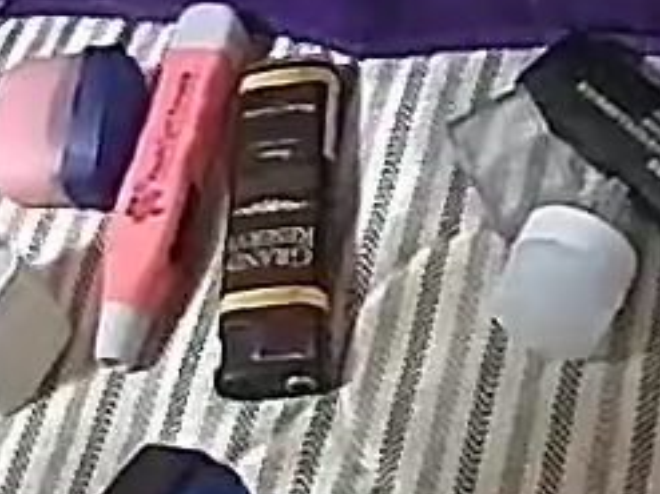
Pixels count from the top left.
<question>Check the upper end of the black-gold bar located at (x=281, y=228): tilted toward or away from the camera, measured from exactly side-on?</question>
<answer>Away</answer>
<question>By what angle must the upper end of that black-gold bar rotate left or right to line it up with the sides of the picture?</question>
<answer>Turn it 1 degree left</answer>
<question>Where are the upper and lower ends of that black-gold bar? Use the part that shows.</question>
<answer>(x=287, y=55) and (x=281, y=400)</answer>
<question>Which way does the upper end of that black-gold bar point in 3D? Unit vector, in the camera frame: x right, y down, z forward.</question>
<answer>[0.01, -0.84, 0.54]</answer>
